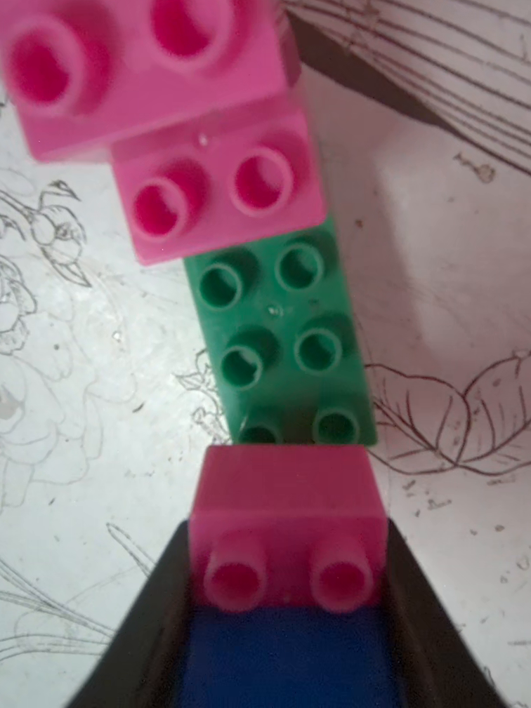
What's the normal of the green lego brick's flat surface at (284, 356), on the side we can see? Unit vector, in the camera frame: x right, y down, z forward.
x=-0.13, y=0.33, z=-0.93
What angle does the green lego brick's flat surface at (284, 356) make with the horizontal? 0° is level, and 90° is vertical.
2°
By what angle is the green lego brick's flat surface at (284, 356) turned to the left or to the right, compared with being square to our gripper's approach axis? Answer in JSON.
{"direction": "left", "degrees": 5}
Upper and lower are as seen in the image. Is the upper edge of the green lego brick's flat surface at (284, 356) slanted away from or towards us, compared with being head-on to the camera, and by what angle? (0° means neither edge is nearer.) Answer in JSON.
{"direction": "towards", "degrees": 20}
